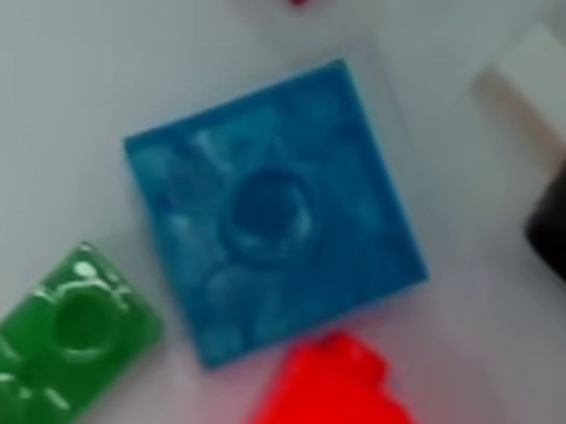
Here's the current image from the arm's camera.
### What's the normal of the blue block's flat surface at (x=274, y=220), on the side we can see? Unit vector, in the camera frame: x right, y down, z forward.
[0.10, -0.09, -0.99]

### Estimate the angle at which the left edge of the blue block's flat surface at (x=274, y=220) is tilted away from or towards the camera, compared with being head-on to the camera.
towards the camera by 5°

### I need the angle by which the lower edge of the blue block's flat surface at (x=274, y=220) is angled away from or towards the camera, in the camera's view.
towards the camera by 5°

